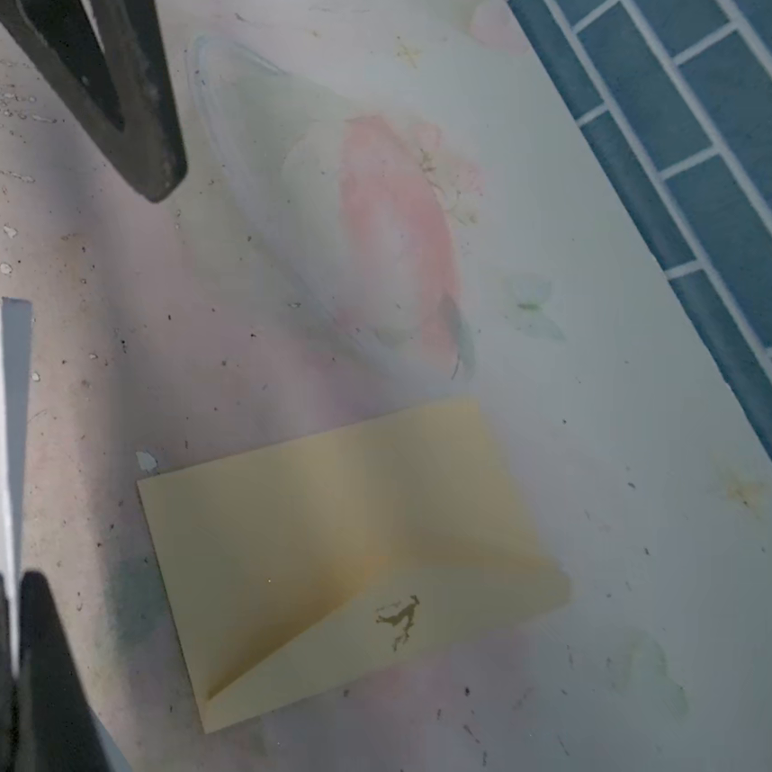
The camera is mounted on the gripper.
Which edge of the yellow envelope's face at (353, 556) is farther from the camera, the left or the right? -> The right edge
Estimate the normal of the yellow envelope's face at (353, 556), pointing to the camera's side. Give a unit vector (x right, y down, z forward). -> [0.60, -0.24, -0.76]
